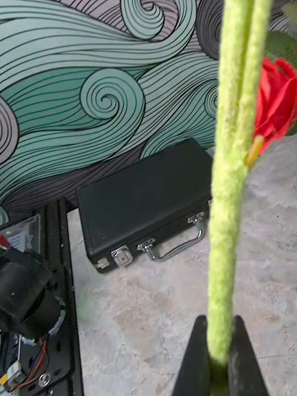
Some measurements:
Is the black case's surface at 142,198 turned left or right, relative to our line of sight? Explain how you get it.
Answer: Normal (right, down, forward): [-0.29, -0.71, -0.64]
Result: Left.
